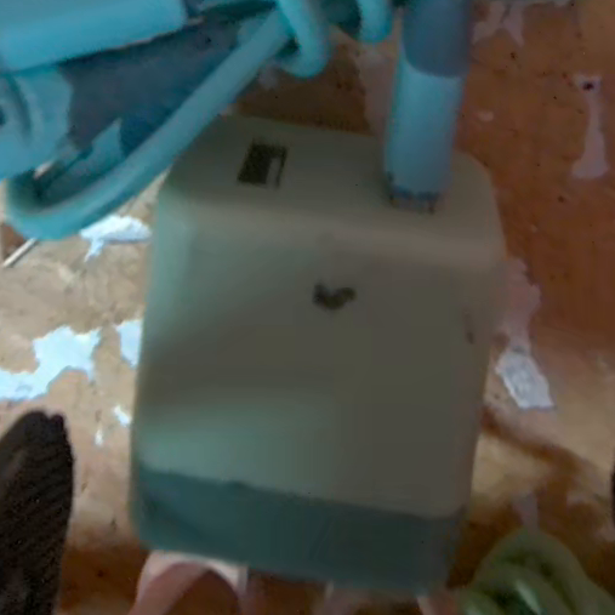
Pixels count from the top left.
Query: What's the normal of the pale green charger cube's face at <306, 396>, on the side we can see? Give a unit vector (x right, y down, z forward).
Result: (-0.10, 0.53, -0.84)
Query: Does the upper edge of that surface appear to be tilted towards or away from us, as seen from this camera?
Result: Towards.
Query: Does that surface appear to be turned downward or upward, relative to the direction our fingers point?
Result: Up.
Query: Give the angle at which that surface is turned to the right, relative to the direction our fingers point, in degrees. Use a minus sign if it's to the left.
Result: -4
